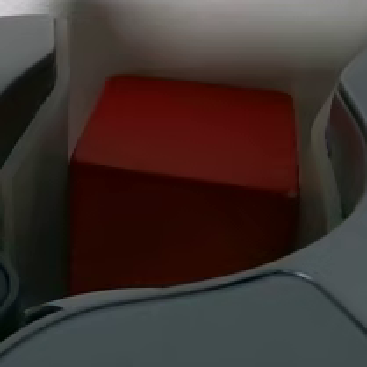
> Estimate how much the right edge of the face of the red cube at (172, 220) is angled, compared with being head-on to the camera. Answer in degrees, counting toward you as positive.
8
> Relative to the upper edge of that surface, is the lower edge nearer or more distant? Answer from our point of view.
more distant
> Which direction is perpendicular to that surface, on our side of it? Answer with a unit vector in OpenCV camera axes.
(-0.11, 0.43, -0.89)
